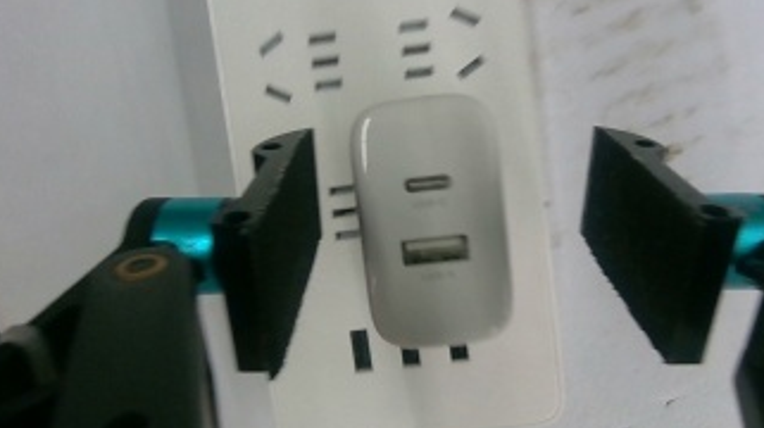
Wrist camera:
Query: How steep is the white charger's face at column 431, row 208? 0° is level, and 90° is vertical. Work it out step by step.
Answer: Normal (right, down, forward): [-0.02, 0.05, -1.00]
Up: [-0.10, 0.13, -0.99]
Result: 6°
